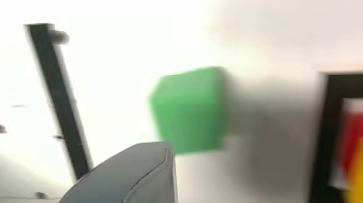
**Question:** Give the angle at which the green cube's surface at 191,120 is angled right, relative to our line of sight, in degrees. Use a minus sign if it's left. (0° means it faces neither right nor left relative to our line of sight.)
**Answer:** -7

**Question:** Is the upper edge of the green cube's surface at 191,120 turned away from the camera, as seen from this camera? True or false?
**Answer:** False.

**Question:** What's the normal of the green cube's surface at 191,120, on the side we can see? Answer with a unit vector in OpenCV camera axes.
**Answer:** x=-0.13, y=0.38, z=-0.91

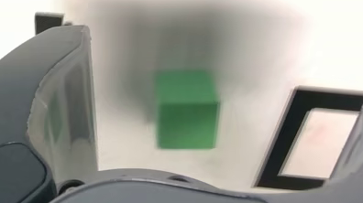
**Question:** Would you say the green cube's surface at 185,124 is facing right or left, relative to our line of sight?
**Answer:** Right.

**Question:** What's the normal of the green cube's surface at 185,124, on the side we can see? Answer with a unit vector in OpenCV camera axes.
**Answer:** x=0.14, y=0.56, z=-0.81

